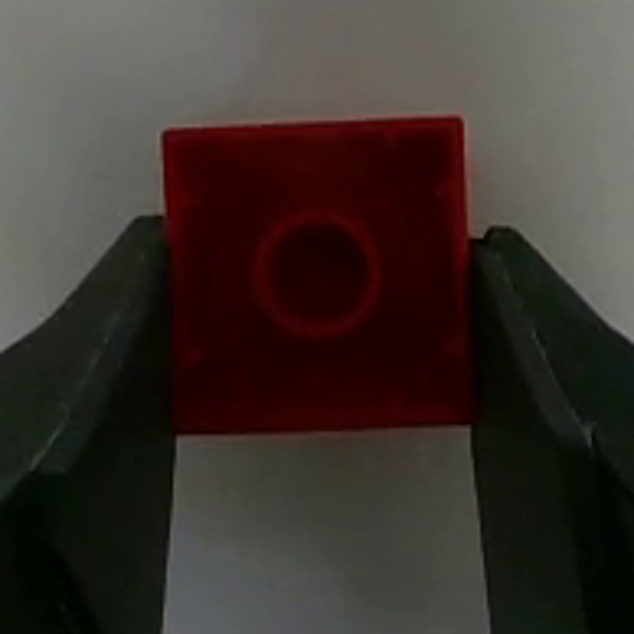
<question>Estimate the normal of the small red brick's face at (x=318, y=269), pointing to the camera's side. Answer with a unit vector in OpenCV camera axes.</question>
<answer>(-0.03, 0.15, -0.99)</answer>
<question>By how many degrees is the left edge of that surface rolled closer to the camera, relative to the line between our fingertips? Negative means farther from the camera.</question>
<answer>-1</answer>
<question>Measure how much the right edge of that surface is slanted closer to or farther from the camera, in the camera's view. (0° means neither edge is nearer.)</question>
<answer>2 deg closer</answer>
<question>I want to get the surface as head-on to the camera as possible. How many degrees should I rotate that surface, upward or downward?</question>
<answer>Turn it 7 deg up</answer>
